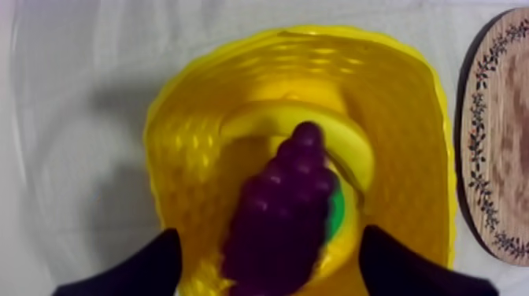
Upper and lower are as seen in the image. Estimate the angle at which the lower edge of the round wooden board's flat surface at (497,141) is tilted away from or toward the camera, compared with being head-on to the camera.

Away by 7°.

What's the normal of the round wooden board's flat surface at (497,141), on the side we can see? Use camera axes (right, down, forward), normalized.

[-0.08, 0.11, -0.99]

